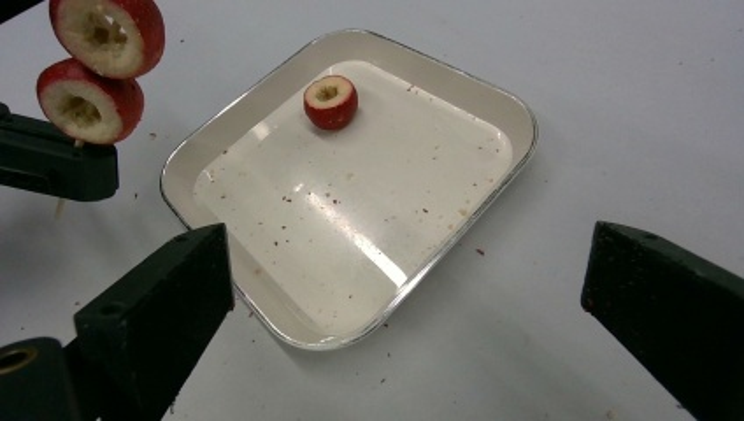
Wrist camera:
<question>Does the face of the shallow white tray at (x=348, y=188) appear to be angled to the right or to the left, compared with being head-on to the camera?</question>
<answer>To the left</answer>
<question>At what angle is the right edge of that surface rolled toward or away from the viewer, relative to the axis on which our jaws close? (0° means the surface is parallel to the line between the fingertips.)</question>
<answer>11 deg toward the viewer</answer>
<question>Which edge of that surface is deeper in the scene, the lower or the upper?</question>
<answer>The upper edge</answer>
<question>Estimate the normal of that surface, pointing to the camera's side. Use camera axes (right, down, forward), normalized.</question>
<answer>(-0.19, -0.50, -0.84)</answer>
